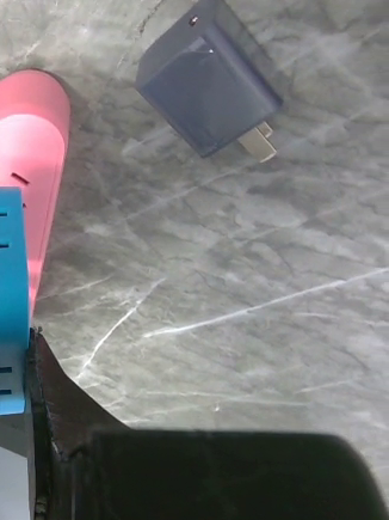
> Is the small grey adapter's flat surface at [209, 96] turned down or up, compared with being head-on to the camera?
down
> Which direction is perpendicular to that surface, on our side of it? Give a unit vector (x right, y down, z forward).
x=-0.01, y=0.67, z=-0.74
